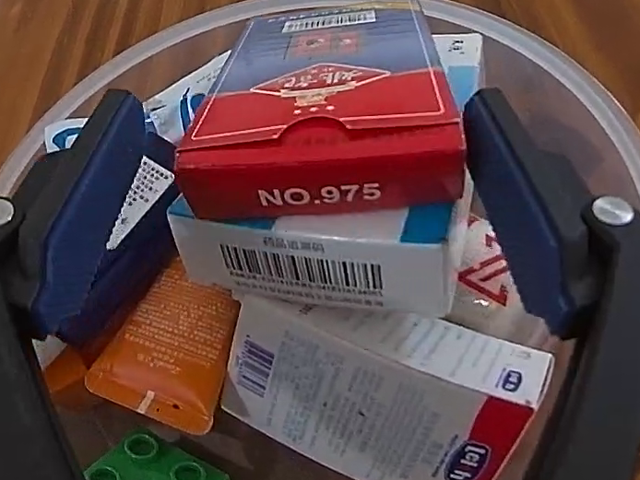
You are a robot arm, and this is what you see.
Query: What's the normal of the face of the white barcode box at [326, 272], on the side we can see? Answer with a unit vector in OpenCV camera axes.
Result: x=-0.26, y=0.72, z=-0.64
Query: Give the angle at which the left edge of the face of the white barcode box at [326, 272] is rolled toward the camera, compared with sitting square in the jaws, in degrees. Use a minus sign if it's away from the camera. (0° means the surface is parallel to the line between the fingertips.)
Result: -17
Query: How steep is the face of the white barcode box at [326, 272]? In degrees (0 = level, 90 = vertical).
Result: 71 deg.
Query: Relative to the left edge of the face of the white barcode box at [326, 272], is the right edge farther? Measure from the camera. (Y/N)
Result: N
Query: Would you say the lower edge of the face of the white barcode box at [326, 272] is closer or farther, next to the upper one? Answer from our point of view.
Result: Farther.
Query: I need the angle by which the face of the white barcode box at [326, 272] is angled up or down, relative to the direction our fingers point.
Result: Down by 5 deg.
